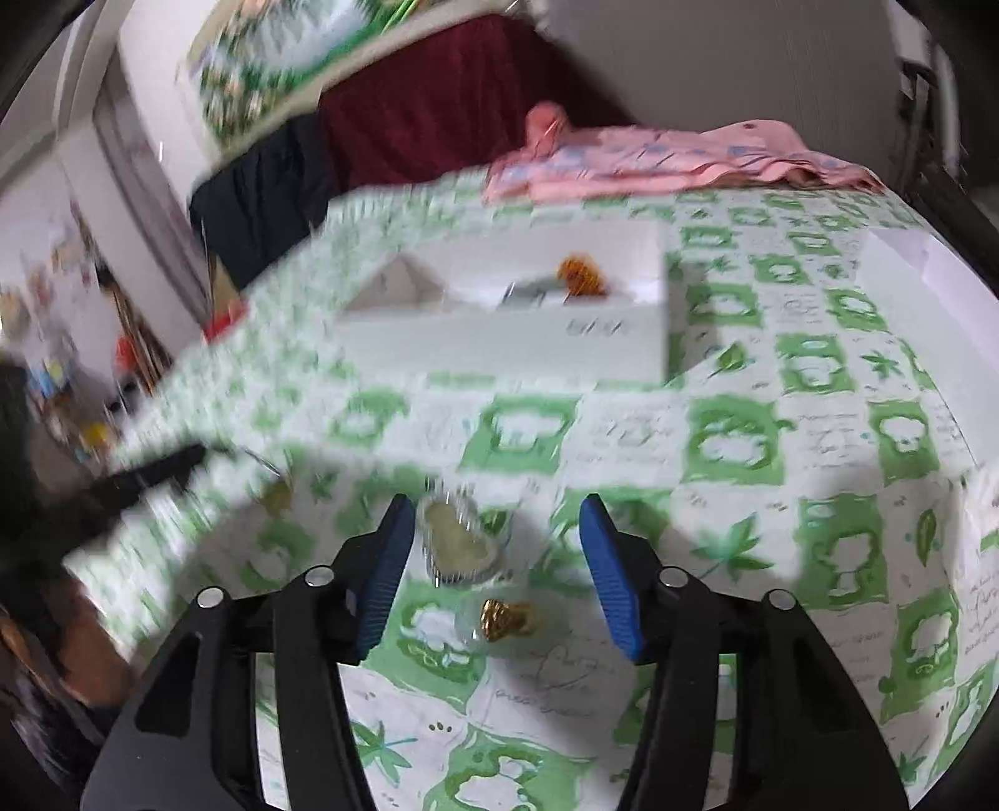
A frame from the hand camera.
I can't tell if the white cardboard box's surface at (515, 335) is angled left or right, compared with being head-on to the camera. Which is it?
left
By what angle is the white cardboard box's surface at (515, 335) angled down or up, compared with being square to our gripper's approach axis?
down by 36°
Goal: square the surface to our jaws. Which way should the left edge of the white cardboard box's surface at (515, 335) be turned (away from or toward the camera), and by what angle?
turn it toward the camera by 19°
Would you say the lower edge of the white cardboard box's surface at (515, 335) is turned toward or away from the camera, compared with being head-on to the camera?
away
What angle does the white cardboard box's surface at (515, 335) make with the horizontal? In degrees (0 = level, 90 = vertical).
88°
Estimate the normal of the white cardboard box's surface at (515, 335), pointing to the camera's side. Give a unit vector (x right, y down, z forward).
(-0.32, 0.73, -0.61)
